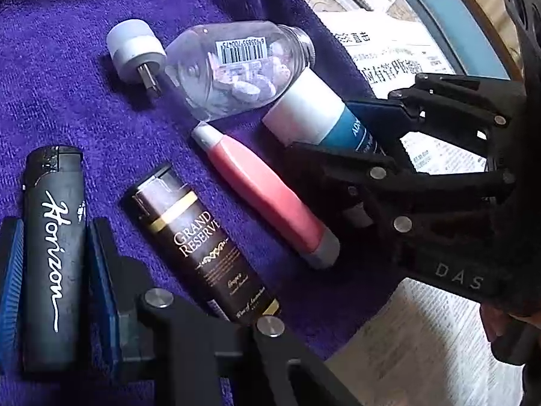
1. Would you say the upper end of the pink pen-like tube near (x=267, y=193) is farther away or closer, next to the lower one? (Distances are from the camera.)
closer
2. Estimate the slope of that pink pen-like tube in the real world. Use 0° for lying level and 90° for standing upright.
1 degree
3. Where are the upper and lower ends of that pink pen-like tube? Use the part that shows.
(x=197, y=124) and (x=333, y=264)
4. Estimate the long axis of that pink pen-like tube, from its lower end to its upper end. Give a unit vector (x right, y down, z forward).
(-0.70, -0.68, -0.22)
